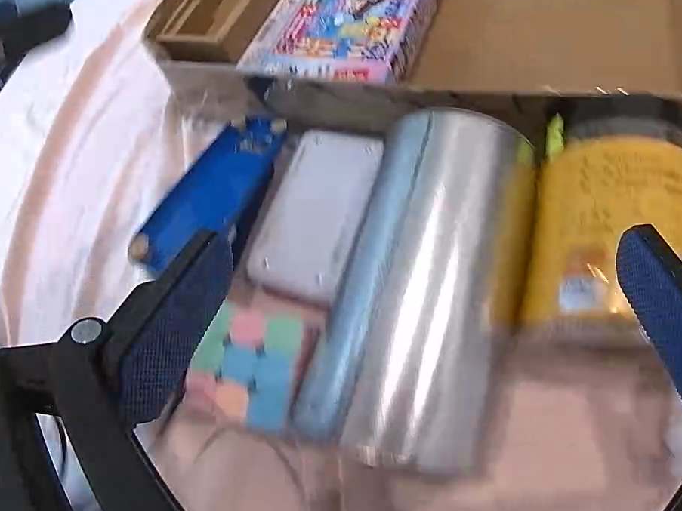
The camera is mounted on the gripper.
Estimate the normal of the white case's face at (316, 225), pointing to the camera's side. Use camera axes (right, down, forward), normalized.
[-0.33, -0.33, -0.89]

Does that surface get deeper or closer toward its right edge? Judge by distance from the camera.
closer

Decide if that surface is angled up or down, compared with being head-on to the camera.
up

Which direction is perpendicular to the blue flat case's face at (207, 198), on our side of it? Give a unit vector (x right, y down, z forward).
[-0.24, -0.54, -0.81]

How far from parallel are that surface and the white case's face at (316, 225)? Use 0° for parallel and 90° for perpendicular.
14 degrees

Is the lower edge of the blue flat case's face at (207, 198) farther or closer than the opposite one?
closer

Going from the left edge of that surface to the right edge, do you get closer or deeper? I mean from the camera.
closer

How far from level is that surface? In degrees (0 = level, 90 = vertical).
13 degrees

